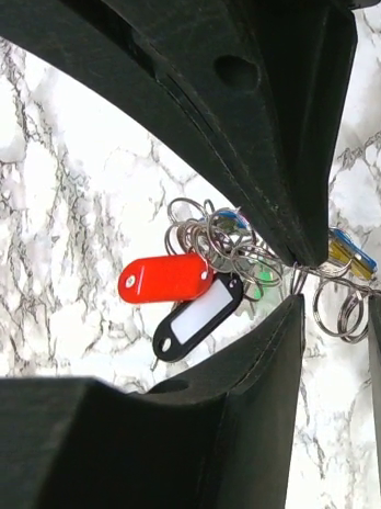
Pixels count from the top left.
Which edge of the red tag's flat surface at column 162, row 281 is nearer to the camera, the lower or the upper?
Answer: Lower
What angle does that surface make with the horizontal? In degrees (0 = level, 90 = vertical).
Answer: 17°
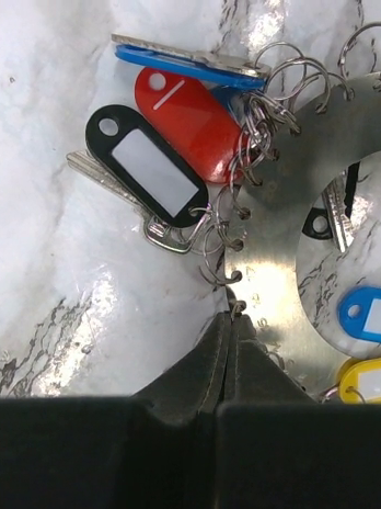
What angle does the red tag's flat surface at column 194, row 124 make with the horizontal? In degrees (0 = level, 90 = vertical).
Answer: 7°
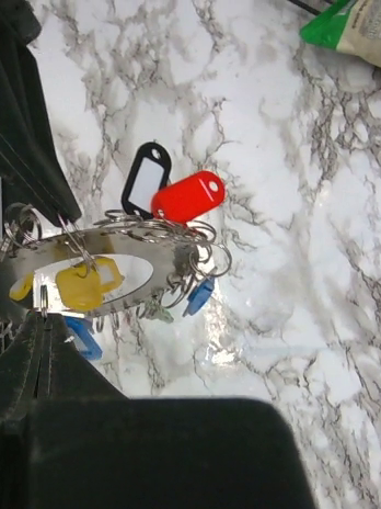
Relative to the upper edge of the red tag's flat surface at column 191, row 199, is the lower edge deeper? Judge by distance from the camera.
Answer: No
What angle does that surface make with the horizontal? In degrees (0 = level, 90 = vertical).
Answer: 31°
